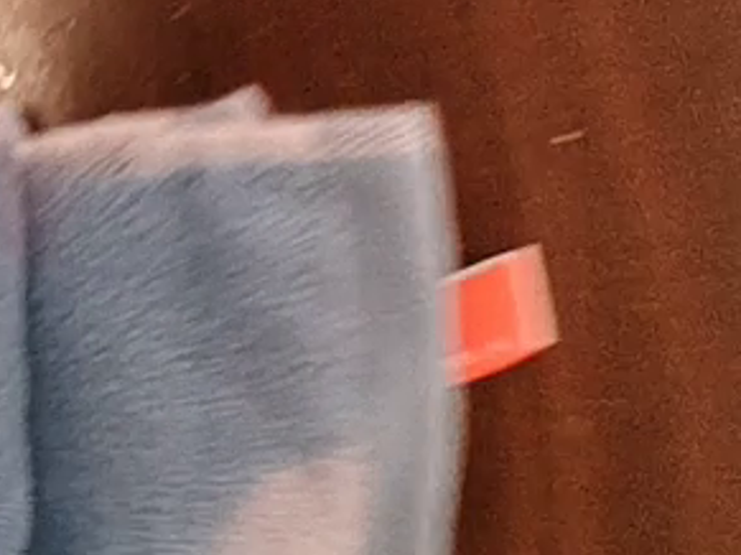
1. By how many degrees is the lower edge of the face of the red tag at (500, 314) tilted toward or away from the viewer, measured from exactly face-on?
5° away from the viewer.
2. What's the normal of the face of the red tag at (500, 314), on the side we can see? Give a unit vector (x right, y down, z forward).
[0.01, 0.05, -1.00]
